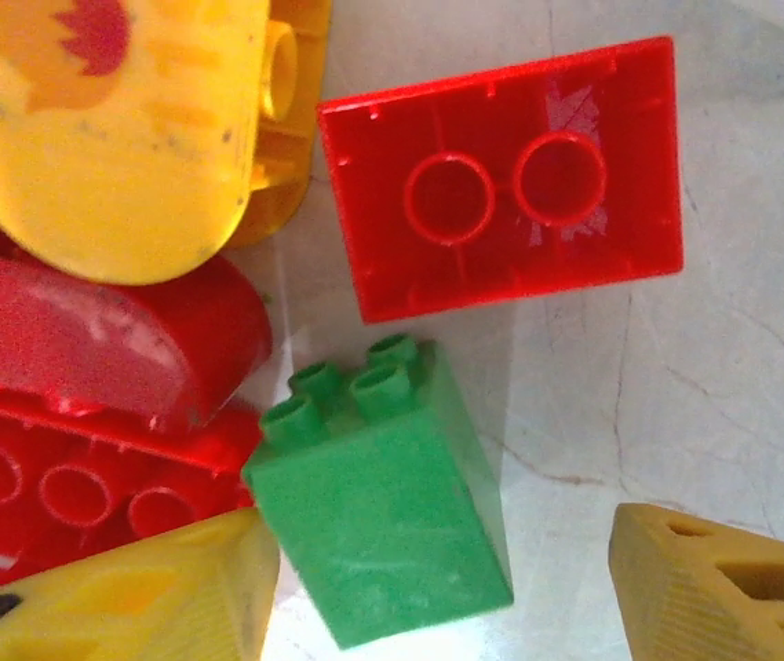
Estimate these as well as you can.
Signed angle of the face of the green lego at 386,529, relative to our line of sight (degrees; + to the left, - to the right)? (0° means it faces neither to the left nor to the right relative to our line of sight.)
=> 6
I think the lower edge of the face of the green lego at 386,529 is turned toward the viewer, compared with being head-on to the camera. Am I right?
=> no
